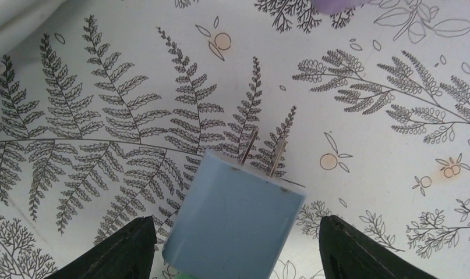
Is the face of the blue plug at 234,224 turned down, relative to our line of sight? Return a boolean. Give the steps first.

Normal (right, down, forward): (0.10, 0.08, -0.99)
Result: true

